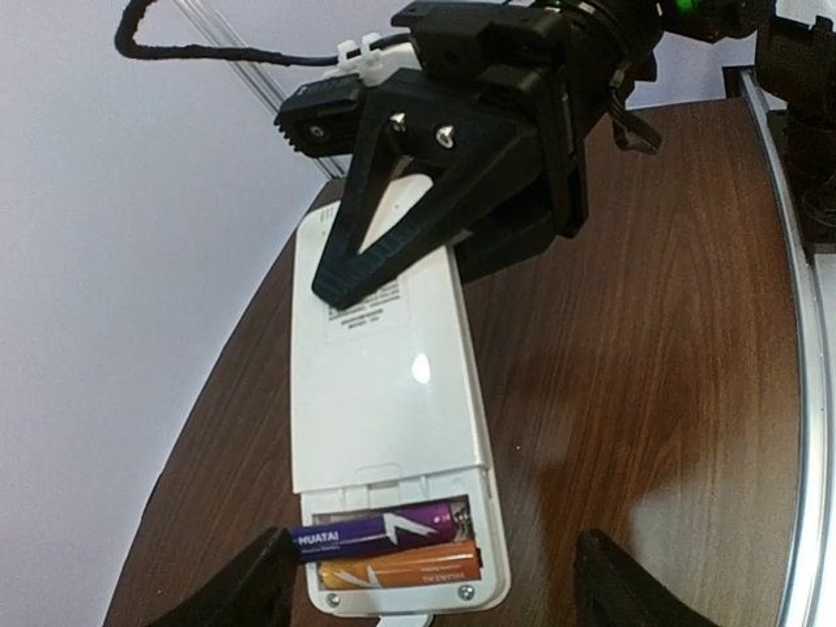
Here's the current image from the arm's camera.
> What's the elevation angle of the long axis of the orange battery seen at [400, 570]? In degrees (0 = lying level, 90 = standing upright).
7°
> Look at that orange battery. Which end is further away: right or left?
the left end
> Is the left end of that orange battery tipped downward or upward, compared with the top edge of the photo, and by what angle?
downward by 8°
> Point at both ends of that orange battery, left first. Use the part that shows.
[320, 579] and [479, 557]
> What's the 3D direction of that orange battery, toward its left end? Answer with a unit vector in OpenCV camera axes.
x=-0.91, y=0.33, z=0.25
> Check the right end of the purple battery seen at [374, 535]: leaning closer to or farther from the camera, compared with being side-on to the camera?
closer to the camera
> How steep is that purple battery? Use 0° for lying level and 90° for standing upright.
14°
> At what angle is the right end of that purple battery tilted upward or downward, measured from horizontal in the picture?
upward by 10°
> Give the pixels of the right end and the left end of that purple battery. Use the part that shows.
[455, 519] and [292, 547]
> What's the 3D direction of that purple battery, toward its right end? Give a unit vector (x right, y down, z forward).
x=0.95, y=-0.29, z=-0.13
